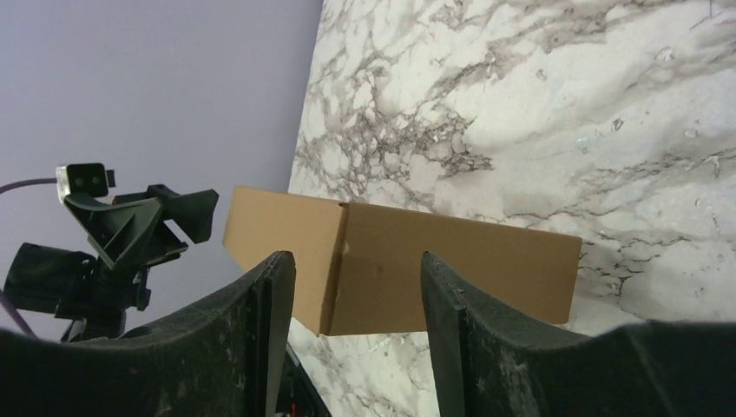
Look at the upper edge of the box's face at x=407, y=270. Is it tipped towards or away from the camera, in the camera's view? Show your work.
Normal (right, down, forward): [0.49, 0.07, -0.87]
Result: towards
